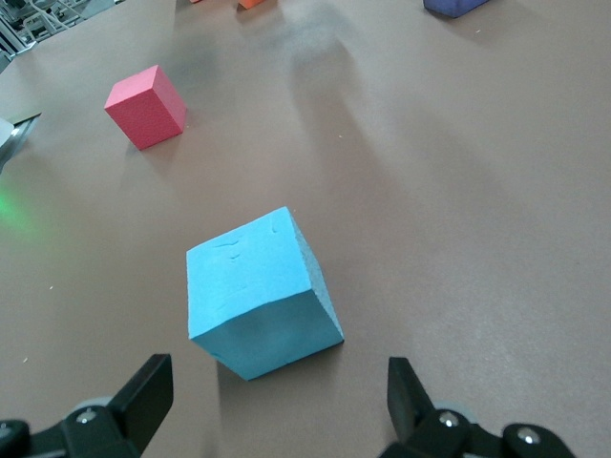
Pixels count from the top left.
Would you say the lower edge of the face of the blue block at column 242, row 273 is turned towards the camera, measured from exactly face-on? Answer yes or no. yes
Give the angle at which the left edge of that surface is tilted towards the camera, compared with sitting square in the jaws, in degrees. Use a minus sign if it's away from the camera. -19
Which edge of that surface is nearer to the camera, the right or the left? the right edge
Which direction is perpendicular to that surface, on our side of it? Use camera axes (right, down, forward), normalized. (-0.33, -0.62, -0.71)
